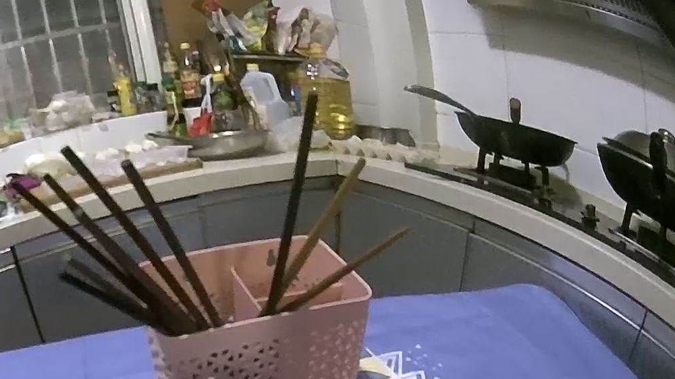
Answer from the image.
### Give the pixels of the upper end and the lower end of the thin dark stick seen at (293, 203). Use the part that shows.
(313, 91) and (269, 317)

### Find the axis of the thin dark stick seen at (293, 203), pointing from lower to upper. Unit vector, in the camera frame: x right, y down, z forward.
(0.25, -0.87, -0.43)

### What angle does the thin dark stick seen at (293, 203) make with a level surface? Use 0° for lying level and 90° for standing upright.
71 degrees.

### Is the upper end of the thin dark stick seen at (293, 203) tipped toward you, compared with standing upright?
Yes.

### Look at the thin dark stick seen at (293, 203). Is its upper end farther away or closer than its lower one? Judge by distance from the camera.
Closer.

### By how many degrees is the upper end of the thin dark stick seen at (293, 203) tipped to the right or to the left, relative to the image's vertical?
Right by 11 degrees.

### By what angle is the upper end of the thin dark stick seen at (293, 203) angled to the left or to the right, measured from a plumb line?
Right by 11 degrees.

